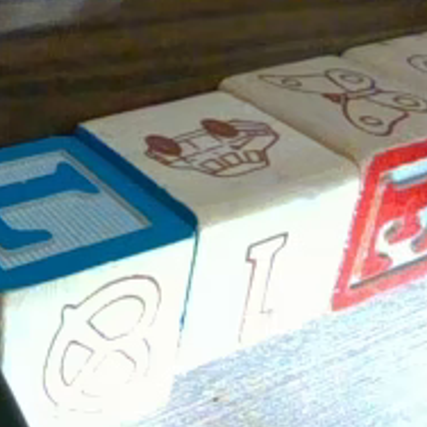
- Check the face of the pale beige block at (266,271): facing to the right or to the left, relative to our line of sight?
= To the right
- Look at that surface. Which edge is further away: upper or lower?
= The lower edge
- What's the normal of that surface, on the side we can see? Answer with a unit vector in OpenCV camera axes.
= x=0.66, y=0.48, z=-0.58
